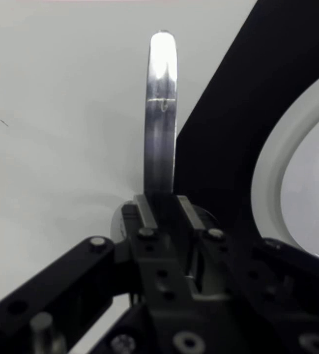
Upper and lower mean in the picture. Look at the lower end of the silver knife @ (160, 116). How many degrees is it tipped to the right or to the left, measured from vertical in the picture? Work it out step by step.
Ends: lower (157, 194); upper (163, 31)
Result: 2 degrees left.
